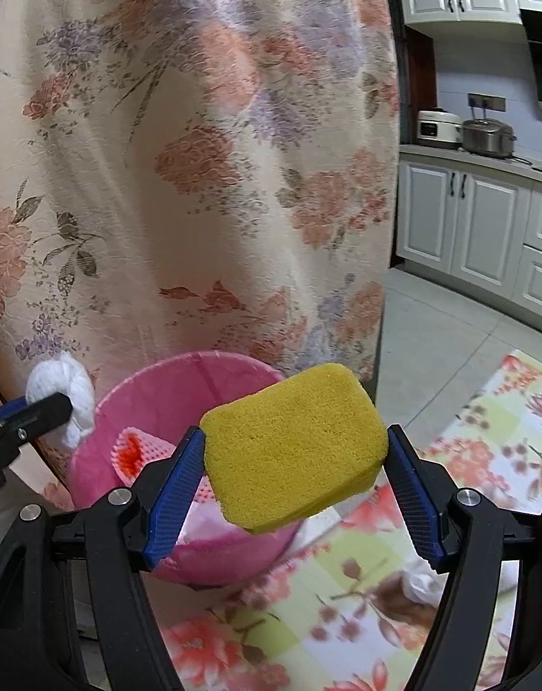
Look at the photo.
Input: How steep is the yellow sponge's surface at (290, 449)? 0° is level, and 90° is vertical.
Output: 18 deg.
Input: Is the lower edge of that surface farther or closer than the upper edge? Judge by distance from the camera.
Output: Closer.
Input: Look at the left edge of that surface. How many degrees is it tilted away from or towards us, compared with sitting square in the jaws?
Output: Away from us by 5 deg.
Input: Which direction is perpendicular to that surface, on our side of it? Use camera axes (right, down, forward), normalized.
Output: [-0.14, -0.56, -0.81]
